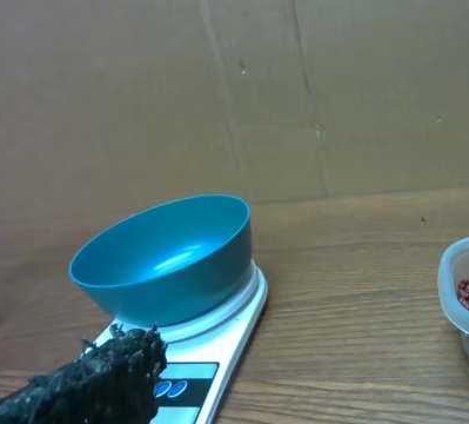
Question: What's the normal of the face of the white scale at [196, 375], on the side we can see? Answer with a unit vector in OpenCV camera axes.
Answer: (-0.29, -0.83, -0.47)

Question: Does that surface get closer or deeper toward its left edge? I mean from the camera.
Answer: Deeper.

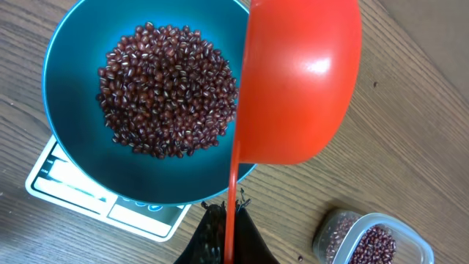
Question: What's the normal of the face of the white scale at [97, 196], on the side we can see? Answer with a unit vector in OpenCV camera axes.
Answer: (0.28, 0.14, -0.95)

